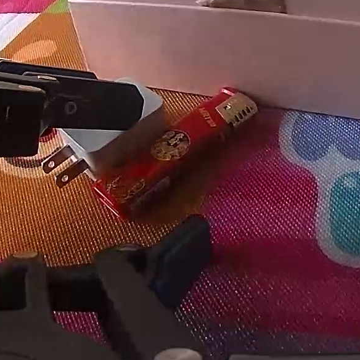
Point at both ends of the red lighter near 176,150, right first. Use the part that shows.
246,92 and 108,209
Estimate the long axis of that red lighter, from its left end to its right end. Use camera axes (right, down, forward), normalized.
[0.70, -0.63, 0.33]
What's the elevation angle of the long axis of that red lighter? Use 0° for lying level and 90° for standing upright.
1°
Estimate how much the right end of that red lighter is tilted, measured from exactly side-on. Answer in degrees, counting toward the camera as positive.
-23
